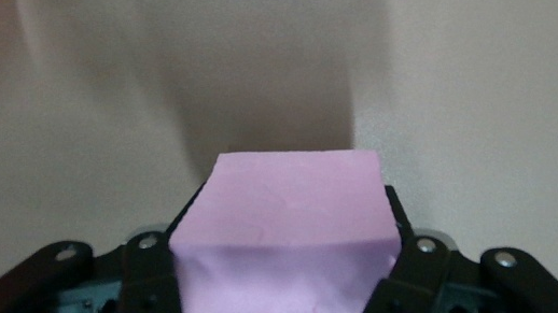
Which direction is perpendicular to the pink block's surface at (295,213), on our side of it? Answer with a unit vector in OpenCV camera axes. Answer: (-0.06, -0.88, -0.47)
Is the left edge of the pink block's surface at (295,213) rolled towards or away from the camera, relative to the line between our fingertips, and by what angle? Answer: 0°
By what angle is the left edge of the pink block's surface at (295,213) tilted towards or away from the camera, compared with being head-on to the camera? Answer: 4° away from the camera
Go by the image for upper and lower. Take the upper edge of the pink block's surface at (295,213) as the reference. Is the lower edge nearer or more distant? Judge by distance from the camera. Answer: nearer
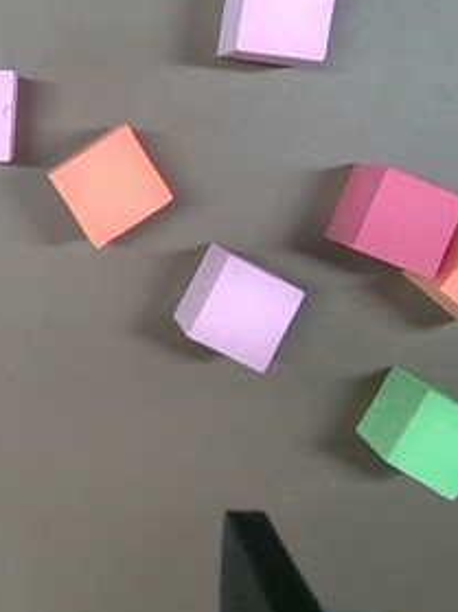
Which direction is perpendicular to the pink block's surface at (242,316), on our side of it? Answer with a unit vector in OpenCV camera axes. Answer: (0.24, 0.20, -0.95)
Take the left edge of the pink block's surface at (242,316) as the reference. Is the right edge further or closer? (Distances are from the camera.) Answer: further
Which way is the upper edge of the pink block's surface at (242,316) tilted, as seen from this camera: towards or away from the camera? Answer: towards the camera
